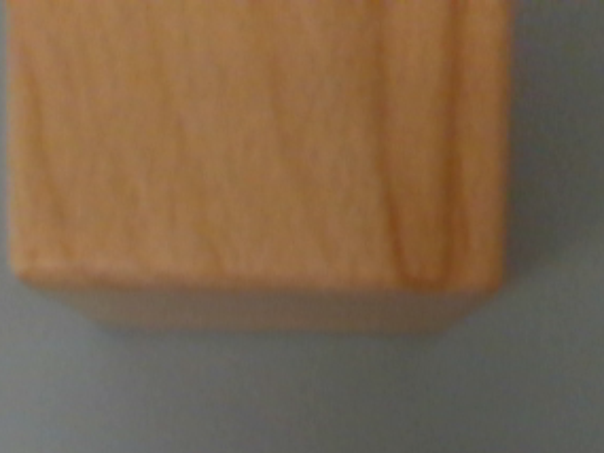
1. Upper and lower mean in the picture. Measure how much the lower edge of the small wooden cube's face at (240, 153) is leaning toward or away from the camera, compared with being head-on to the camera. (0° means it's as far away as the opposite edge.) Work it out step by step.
Normal (right, down, forward): [0.00, -0.12, -0.99]
Result: toward the camera by 10°
